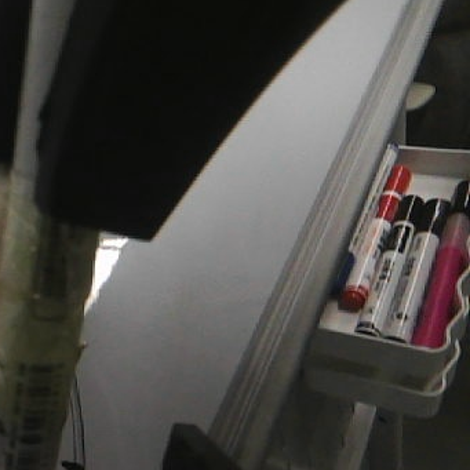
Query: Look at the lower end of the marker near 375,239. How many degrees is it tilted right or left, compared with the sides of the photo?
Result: left by 21°
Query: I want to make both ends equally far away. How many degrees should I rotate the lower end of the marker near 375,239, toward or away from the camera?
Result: turn it away from the camera by 47°
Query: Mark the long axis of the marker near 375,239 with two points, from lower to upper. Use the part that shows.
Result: 348,310 and 403,165
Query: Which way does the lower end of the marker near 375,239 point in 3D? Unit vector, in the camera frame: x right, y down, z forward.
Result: [-0.33, 0.66, -0.68]
